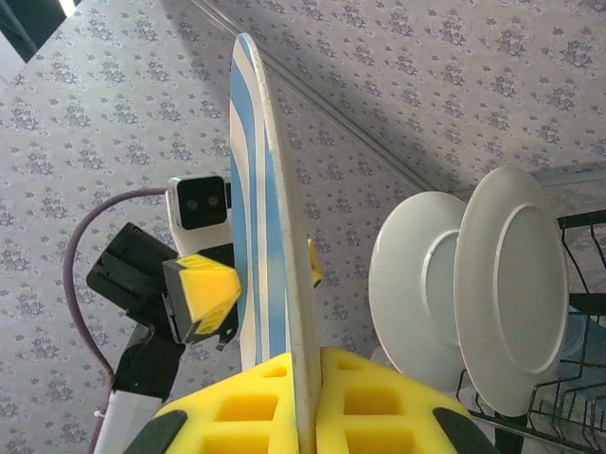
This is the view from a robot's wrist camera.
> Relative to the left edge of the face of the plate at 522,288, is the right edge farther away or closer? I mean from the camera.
Farther away.
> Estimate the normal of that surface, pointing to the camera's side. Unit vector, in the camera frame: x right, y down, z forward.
x=0.59, y=-0.06, z=-0.80
